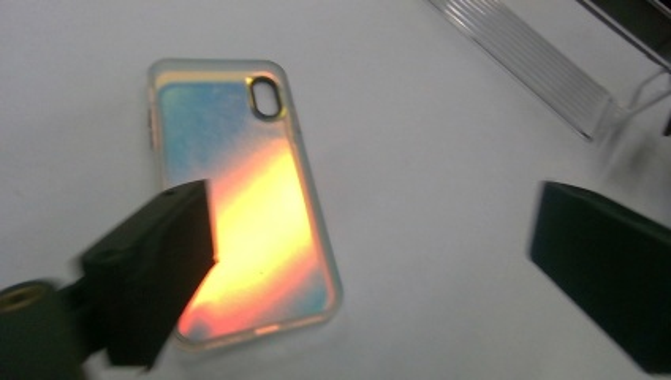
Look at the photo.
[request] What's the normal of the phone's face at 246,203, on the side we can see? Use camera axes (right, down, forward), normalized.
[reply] (0.30, -0.44, -0.85)
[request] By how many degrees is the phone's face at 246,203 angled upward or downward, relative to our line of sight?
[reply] 24° upward
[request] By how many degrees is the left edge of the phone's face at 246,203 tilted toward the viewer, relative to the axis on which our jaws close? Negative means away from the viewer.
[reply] 18
